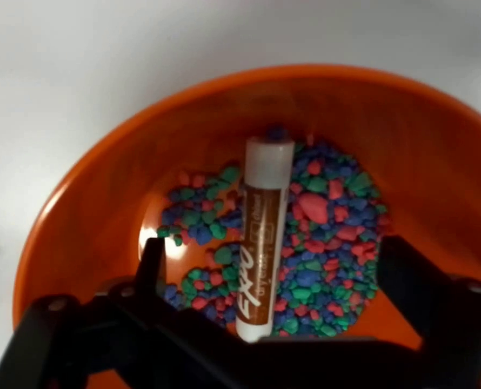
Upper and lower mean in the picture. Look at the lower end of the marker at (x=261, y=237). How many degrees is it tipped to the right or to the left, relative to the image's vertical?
to the left by 3 degrees
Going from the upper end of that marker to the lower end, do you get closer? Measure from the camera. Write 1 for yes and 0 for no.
0
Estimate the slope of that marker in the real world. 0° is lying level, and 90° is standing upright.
2 degrees
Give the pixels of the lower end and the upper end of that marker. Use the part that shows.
(x=255, y=342) and (x=266, y=137)
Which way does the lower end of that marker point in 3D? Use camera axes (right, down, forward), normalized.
[-0.03, 0.91, 0.41]
